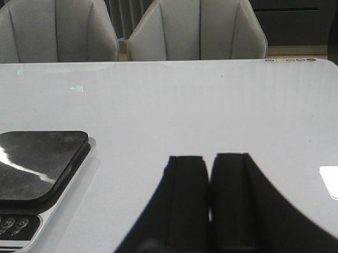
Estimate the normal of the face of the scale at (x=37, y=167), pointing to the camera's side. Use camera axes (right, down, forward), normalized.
(-0.07, -0.87, -0.49)
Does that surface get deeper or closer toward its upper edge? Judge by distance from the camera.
deeper
